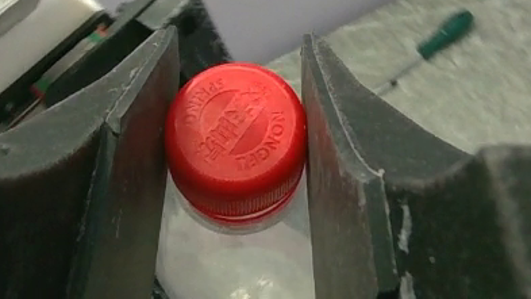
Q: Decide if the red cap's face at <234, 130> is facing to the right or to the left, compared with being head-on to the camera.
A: To the left.
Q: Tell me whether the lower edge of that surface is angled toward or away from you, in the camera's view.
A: Toward me.
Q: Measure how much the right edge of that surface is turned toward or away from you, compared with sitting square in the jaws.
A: 5° toward me.
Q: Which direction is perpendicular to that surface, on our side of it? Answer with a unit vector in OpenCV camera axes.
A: x=-0.09, y=-0.31, z=-0.95
